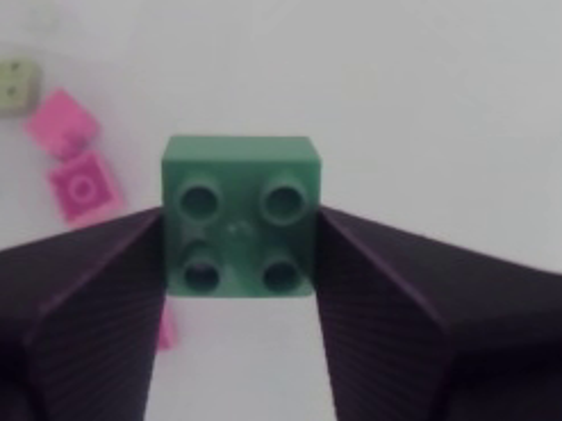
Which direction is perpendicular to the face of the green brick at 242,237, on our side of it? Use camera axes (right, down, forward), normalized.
(0.07, 0.23, -0.97)

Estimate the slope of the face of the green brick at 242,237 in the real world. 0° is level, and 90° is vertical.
22°.

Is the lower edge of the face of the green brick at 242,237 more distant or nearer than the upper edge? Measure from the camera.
More distant.

